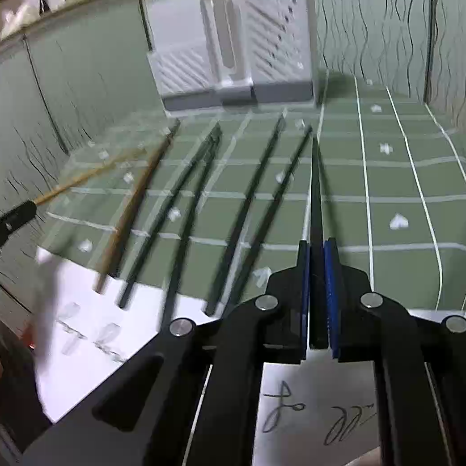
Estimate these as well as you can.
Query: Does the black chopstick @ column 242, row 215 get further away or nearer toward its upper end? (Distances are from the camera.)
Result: Further away
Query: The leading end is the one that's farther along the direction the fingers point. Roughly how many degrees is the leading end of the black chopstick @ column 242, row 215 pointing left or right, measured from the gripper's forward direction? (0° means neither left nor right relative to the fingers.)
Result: 8° right
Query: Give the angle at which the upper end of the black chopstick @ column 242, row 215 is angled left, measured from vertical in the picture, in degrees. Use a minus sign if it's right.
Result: -21
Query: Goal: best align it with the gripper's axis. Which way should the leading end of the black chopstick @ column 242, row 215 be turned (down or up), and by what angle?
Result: Turn it 28° down
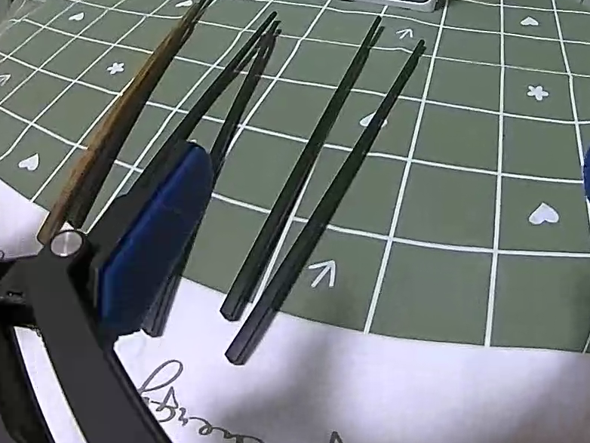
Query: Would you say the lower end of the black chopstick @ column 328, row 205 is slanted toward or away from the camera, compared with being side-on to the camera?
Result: Toward
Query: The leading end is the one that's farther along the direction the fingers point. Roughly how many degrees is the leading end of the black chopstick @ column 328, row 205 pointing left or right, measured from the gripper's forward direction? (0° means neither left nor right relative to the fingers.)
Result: 21° right
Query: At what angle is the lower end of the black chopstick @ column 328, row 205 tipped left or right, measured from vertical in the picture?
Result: 31° left
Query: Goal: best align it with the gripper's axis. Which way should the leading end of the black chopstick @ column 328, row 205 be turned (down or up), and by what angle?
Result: Turn it 16° down
